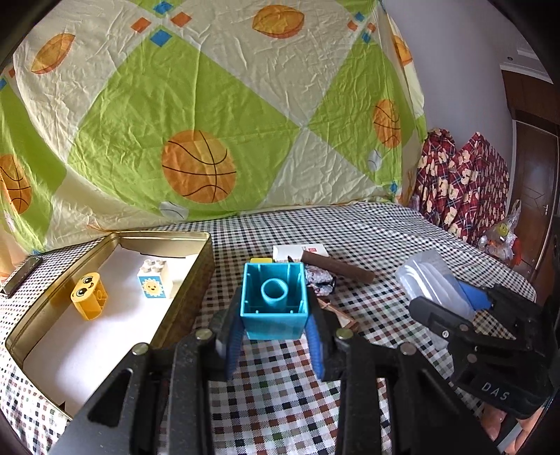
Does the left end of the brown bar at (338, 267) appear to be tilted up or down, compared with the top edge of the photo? Up.
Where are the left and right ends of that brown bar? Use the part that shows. (302, 255) and (374, 279)
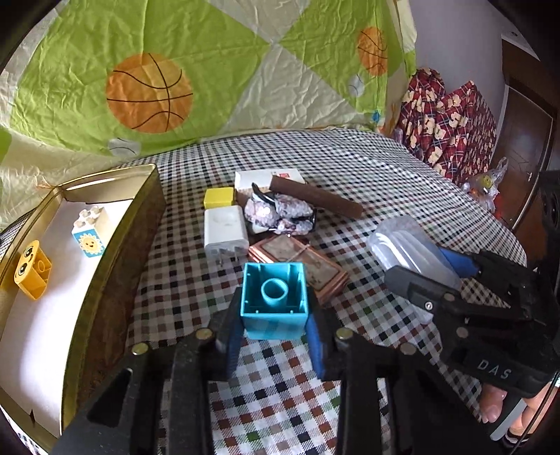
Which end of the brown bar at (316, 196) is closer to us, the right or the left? Left.
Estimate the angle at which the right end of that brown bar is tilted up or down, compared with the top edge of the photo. 20° down.
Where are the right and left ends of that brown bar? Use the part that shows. (361, 214) and (271, 181)
